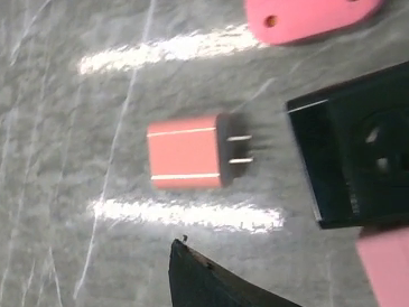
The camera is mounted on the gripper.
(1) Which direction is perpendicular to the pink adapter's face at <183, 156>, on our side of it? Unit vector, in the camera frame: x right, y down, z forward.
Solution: x=-0.37, y=0.13, z=-0.92
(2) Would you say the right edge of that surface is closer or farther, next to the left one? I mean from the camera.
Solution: closer
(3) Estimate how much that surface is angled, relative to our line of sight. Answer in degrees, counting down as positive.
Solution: 8
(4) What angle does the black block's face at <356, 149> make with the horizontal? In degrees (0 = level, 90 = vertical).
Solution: 3 degrees
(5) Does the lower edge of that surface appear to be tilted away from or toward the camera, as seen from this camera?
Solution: away from the camera
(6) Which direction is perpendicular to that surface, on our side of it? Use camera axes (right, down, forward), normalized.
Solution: x=-0.39, y=0.16, z=-0.91
